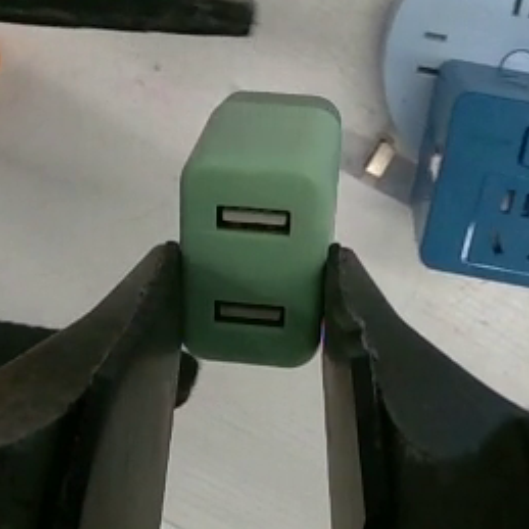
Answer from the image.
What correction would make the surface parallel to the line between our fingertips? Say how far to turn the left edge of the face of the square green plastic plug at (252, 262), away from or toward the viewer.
Turn it toward the viewer by 4 degrees.

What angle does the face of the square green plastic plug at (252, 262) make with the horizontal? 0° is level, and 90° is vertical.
4 degrees.

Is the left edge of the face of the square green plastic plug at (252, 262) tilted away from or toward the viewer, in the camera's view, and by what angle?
Away by 8 degrees.

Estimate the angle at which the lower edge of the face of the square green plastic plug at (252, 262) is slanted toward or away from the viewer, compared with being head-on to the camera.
Away by 26 degrees.

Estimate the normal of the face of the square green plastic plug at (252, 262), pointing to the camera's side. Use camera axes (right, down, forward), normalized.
(-0.11, 0.44, -0.89)

